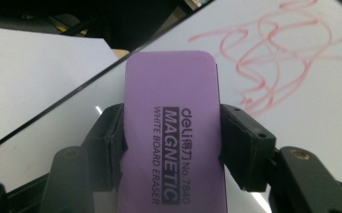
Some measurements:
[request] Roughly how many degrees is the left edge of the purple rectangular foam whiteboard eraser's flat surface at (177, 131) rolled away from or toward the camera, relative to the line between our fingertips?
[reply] 3° away
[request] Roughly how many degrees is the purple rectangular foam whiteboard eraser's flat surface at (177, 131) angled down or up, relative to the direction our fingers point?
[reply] 25° up
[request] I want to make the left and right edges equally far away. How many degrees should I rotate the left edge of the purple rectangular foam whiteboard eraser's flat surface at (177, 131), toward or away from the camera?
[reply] turn it 5° away from the camera
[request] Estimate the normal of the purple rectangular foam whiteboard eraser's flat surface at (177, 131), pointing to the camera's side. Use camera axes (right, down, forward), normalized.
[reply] [0.05, -0.12, -0.99]
